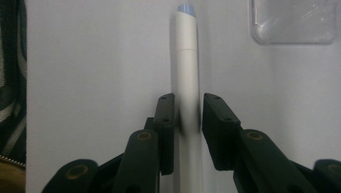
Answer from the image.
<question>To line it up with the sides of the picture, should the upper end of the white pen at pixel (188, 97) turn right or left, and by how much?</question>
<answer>turn it right by 1°</answer>
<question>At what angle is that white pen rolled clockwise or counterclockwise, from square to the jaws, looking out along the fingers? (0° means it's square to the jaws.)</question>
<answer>counterclockwise by 2°</answer>
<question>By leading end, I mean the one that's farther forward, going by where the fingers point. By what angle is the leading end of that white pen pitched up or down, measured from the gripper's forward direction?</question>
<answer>up by 73°</answer>
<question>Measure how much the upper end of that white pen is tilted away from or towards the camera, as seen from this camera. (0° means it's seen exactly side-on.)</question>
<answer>towards by 2°</answer>
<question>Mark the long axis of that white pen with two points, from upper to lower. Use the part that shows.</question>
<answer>(185, 4) and (190, 192)</answer>
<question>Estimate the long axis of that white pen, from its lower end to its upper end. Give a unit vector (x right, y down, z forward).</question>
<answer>x=-0.03, y=-1.00, z=-0.01</answer>
